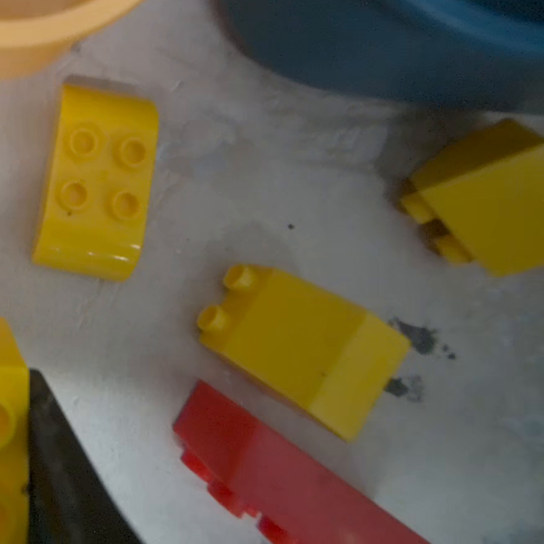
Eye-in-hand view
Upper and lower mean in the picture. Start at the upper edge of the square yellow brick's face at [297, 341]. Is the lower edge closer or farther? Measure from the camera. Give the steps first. Normal (right, down, forward): x=-0.04, y=-0.31, z=-0.95
Result: Closer
